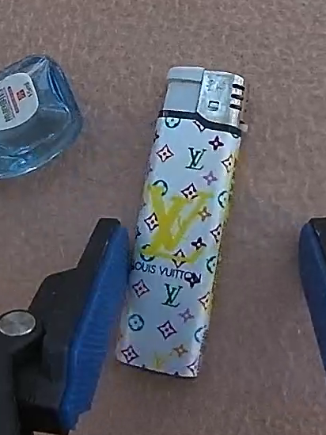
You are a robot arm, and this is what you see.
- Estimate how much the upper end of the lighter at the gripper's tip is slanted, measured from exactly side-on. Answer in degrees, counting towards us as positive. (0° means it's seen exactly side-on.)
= 1
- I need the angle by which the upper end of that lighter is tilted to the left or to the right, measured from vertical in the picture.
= 9° to the right.
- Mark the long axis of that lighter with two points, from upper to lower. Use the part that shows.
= [208, 68] and [157, 374]
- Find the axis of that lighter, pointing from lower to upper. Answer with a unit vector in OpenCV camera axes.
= (0.17, -0.99, -0.02)
